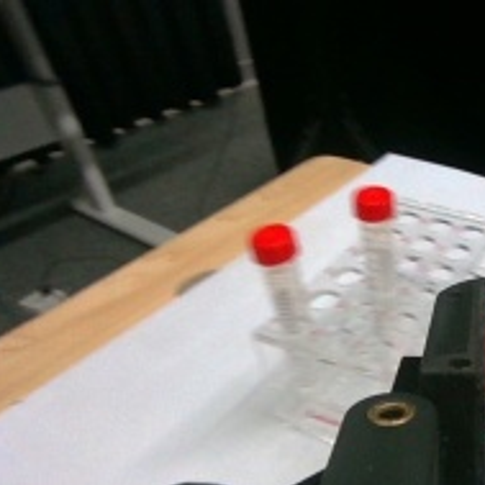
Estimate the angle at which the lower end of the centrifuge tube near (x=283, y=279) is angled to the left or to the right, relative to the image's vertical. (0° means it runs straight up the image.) 14° right.
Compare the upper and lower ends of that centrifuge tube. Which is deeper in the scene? Lower.
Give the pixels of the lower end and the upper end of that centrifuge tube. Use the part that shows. (x=297, y=333) and (x=270, y=224)
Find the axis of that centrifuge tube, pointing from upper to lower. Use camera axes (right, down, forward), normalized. x=0.21, y=0.81, z=0.55
